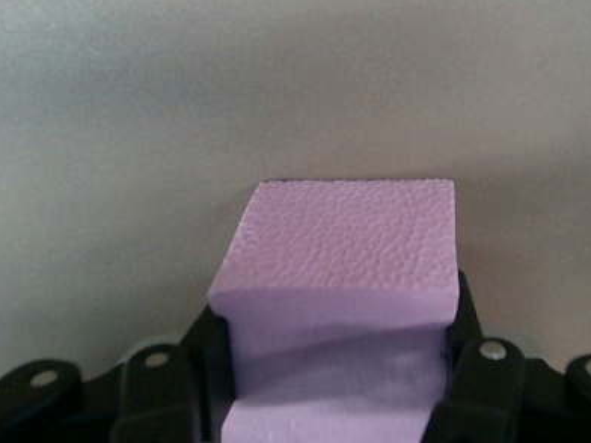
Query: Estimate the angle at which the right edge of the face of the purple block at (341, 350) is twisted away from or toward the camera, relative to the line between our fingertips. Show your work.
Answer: Normal (right, down, forward): [-0.19, 0.46, -0.87]
Line between the fingertips: [0.99, 0.00, -0.14]
Result: Toward by 4°
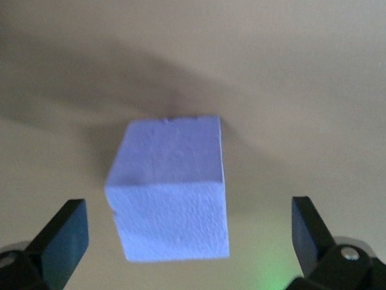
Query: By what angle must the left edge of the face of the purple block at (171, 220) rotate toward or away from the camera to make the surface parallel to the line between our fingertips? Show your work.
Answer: Normal (right, down, forward): [-0.04, 0.61, -0.79]
Line between the fingertips: [1.00, -0.01, -0.05]
Result: 0°
